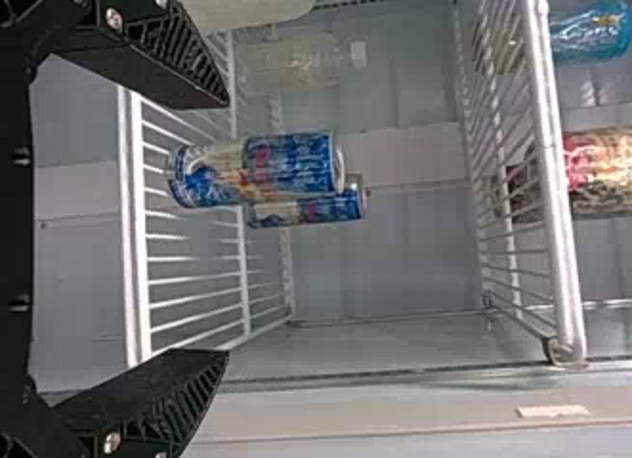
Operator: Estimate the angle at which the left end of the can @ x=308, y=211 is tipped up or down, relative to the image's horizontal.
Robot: 8° down
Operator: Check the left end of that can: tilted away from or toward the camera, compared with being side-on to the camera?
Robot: away
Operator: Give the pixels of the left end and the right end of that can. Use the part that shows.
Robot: x=246, y=219 and x=367, y=203
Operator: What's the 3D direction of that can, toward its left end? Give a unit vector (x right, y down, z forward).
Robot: x=-0.96, y=0.12, z=0.25
